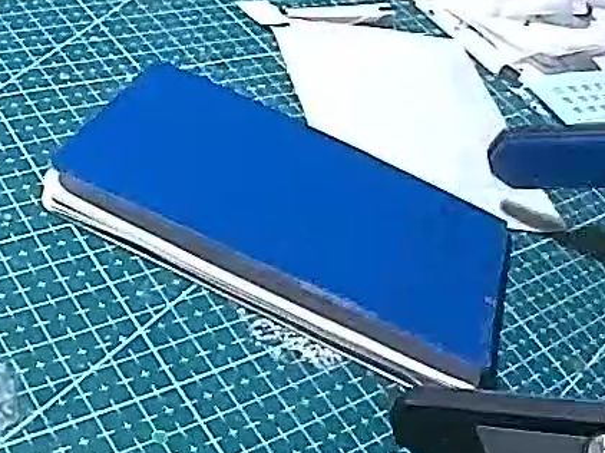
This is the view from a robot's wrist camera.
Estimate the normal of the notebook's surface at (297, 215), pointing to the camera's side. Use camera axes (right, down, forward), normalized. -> x=0.32, y=-0.72, z=-0.62
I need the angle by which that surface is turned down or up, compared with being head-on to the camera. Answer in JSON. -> {"direction": "up", "degrees": 50}
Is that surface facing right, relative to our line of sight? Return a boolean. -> true
